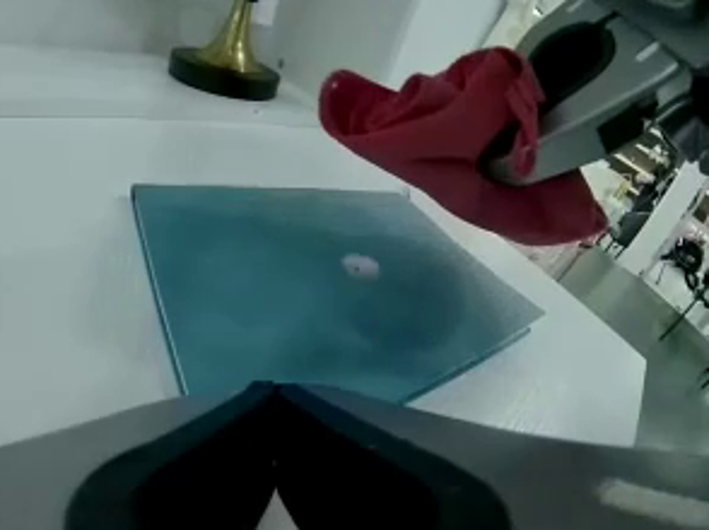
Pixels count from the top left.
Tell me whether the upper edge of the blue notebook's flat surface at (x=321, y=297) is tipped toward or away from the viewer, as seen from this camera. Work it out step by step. Normal (right, down, forward): [0.40, -0.74, -0.54]
Result: Away.
